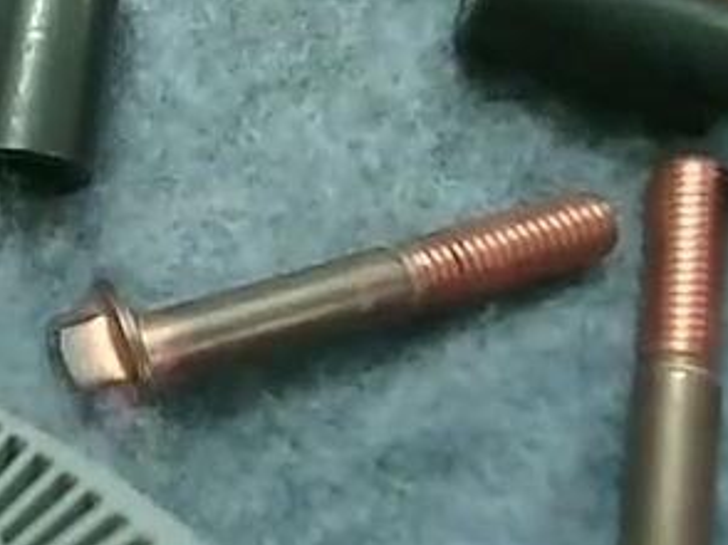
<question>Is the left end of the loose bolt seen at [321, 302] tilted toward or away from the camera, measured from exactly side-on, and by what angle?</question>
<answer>24° toward.</answer>
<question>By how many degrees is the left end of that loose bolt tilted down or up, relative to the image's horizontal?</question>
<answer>14° down.</answer>
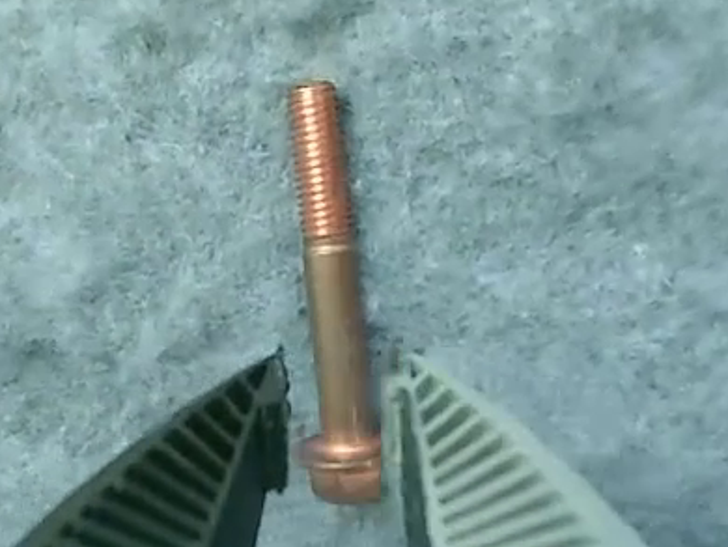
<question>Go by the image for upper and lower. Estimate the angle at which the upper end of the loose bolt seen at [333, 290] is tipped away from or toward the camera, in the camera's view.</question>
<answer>4° toward.</answer>
